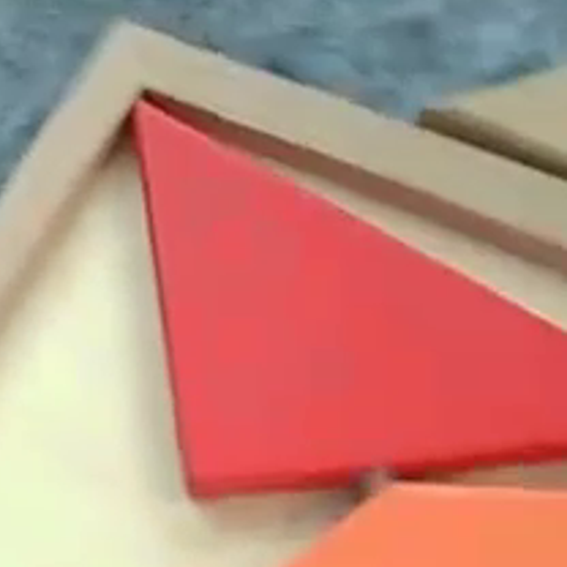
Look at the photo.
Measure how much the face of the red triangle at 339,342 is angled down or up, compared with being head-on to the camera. 17° up
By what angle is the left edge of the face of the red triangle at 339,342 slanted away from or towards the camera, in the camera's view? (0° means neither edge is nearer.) 5° towards the camera
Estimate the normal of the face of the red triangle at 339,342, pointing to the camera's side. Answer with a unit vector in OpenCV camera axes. x=0.04, y=-0.34, z=-0.94
